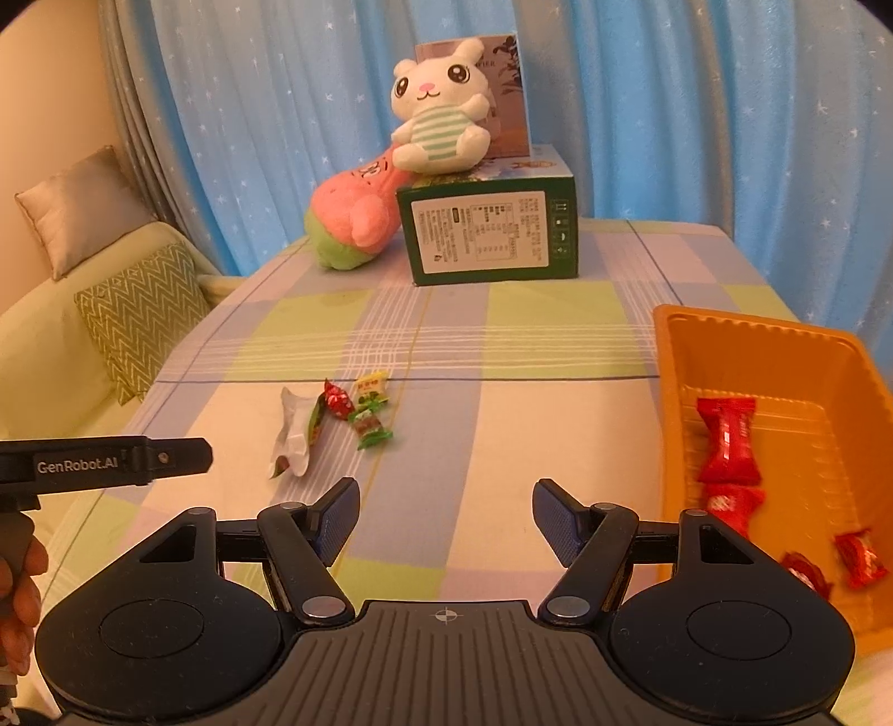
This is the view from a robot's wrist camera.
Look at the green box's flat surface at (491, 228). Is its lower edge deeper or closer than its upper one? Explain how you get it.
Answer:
Normal (right, down, forward): x=-0.15, y=0.58, z=-0.80
Result: deeper
